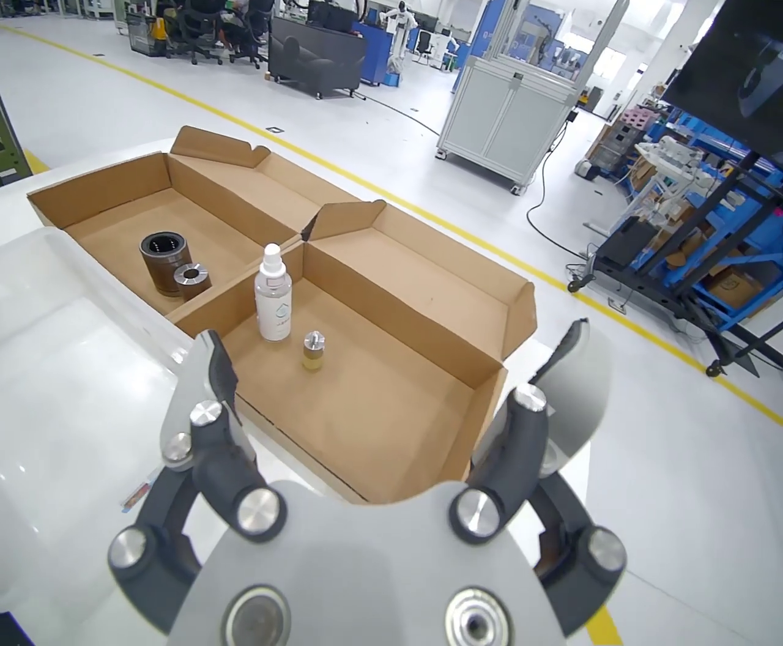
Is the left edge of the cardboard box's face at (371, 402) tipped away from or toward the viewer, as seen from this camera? Toward.
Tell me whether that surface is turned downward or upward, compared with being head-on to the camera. Up.
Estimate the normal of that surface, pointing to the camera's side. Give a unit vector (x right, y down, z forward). [0.26, -0.61, -0.74]
